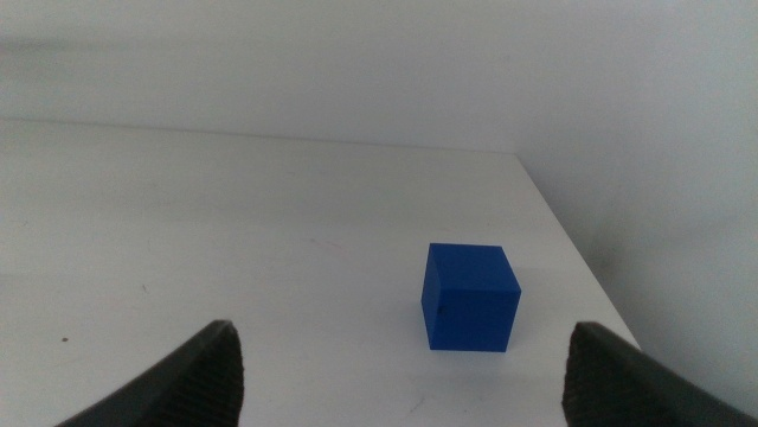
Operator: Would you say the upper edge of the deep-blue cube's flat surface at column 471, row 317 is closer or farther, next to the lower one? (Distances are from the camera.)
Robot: closer
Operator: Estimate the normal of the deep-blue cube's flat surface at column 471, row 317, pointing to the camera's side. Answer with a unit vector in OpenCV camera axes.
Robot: [0.03, 0.49, -0.87]
